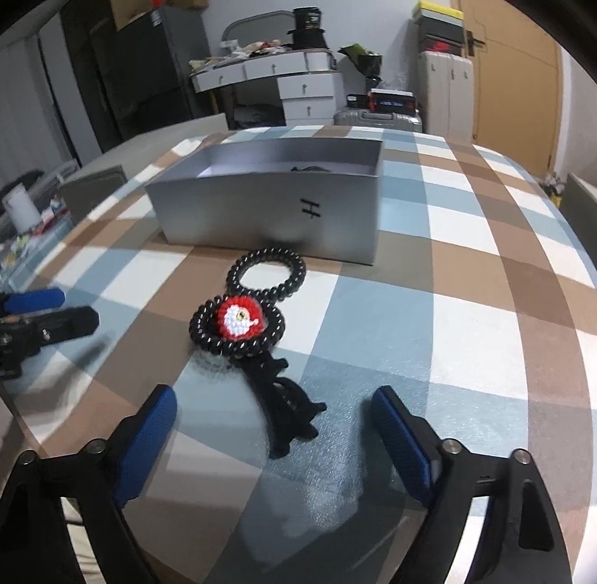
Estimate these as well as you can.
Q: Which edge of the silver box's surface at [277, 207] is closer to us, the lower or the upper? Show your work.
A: Normal (right, down, forward): x=-0.31, y=0.68, z=-0.66
Result: upper
